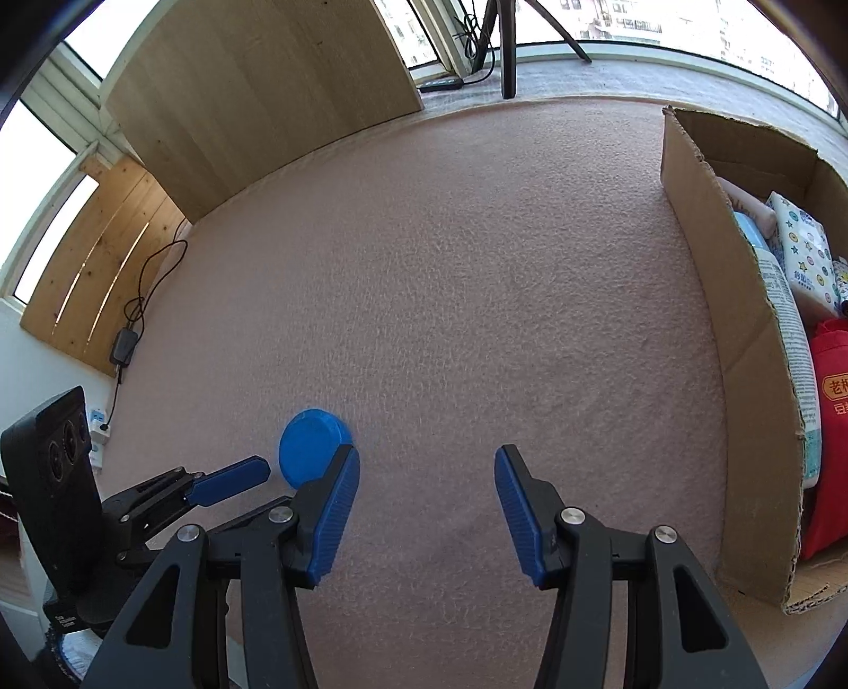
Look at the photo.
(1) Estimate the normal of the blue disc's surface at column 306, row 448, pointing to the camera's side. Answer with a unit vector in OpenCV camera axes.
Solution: [-0.35, -0.38, -0.86]
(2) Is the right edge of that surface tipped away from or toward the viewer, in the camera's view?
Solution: Toward
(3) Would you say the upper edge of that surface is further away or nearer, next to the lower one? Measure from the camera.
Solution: Further away
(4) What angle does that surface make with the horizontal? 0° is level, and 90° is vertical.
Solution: 3 degrees
